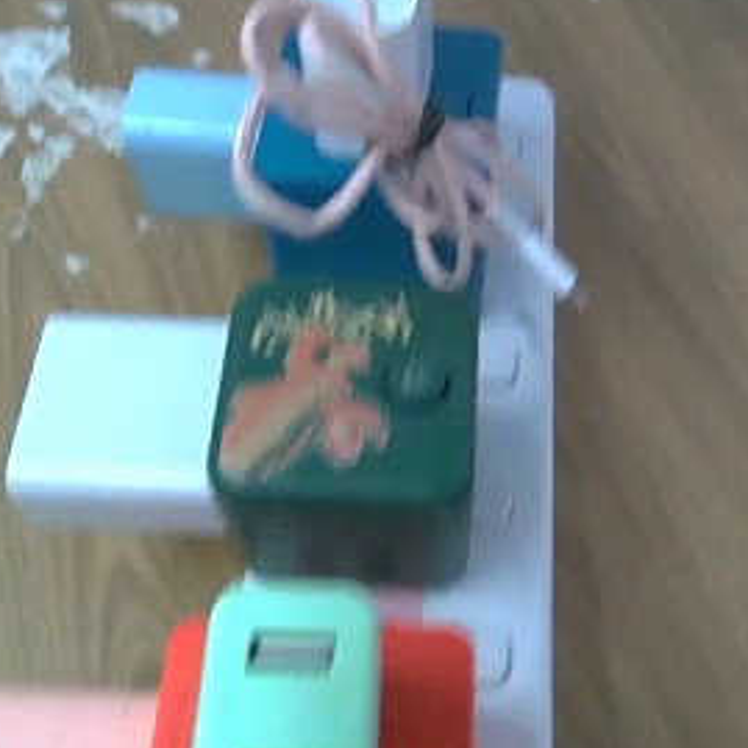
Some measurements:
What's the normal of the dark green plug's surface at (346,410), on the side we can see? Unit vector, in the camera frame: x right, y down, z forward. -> (-0.05, -0.49, -0.87)
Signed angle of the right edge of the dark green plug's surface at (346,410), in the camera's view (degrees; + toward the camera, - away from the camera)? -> 5
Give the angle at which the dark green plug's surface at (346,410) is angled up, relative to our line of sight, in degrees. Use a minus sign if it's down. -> 27
